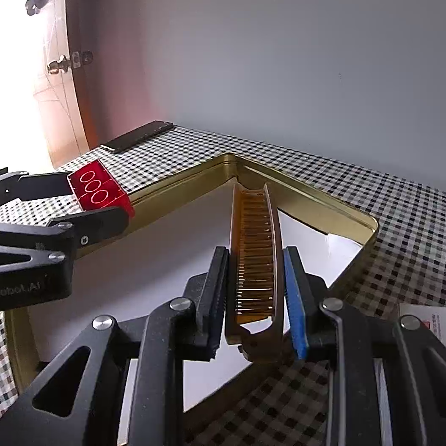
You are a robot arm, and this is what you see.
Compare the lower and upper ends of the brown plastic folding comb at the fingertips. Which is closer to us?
The lower end.
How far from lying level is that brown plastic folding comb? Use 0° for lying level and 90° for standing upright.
13°.
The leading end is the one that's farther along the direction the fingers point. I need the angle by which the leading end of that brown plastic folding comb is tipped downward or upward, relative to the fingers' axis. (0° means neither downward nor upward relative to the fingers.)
30° upward.
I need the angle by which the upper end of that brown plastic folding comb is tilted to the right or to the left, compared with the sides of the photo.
1° to the left.
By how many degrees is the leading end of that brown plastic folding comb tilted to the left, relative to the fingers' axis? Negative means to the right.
0
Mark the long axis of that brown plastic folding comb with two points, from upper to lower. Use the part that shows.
<255, 182> and <257, 362>
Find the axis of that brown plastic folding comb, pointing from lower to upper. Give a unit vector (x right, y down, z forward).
[0.07, -0.80, 0.60]
